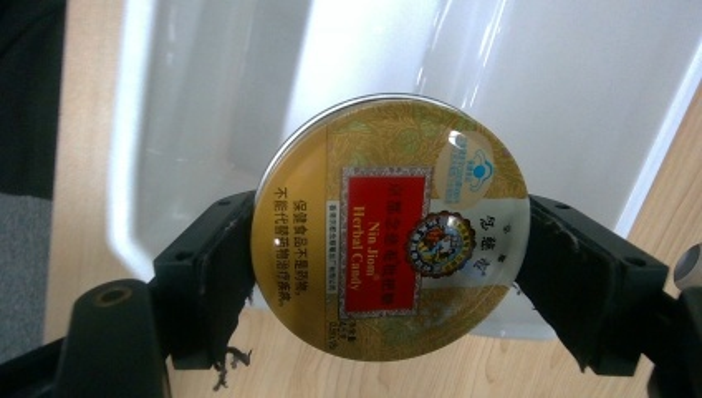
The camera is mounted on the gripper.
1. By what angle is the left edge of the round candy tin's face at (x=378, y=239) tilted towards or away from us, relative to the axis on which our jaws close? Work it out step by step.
Normal (right, down, forward): x=0.07, y=0.30, z=-0.95
Line between the fingertips: x=1.00, y=0.01, z=0.01
Result: Towards by 4 deg.
